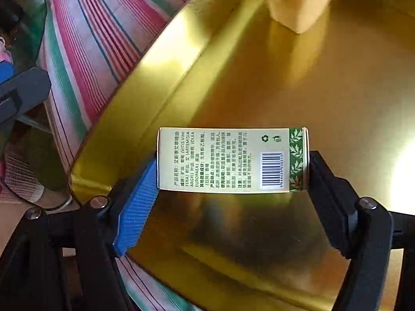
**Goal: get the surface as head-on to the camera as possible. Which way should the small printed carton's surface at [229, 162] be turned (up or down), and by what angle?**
Turn it 3 degrees down.

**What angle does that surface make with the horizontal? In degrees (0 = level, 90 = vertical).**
8 degrees.

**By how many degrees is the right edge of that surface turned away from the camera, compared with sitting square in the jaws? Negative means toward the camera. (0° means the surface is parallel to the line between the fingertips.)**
-5

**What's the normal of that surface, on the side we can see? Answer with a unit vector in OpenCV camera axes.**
(-0.19, -0.08, -0.98)

